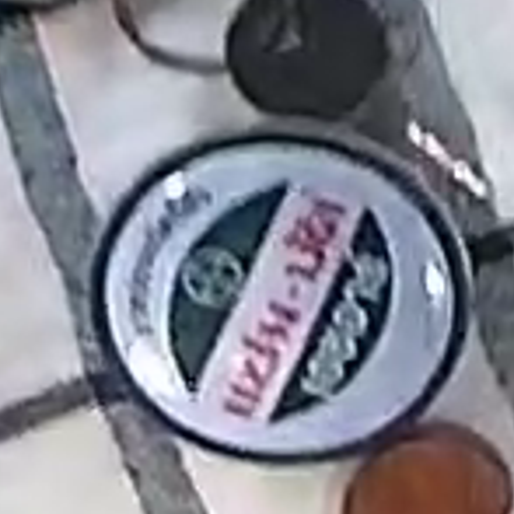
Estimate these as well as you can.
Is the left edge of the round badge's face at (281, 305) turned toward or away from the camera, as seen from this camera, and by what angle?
1 deg away
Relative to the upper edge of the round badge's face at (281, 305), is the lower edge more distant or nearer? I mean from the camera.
more distant
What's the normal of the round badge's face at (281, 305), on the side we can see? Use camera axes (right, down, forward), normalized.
x=-0.02, y=0.12, z=-0.99
